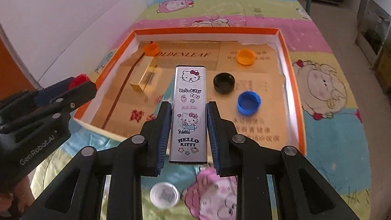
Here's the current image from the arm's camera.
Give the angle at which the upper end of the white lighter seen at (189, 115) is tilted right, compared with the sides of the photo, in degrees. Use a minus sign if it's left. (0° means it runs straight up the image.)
2
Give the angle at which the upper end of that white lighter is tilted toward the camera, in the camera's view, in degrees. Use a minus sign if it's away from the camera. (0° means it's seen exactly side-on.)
-20
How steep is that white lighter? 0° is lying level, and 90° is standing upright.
12 deg.
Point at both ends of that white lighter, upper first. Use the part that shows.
(191, 65) and (188, 164)
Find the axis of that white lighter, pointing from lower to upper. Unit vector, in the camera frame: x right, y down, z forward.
[0.02, -0.94, 0.34]
